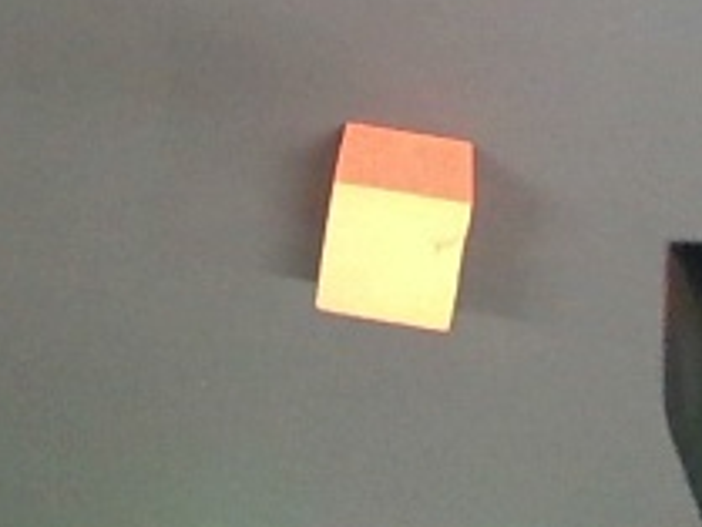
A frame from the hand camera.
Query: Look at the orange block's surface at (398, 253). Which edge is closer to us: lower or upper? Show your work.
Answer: Normal (right, down, forward): [-0.07, 0.49, -0.87]
Result: Upper
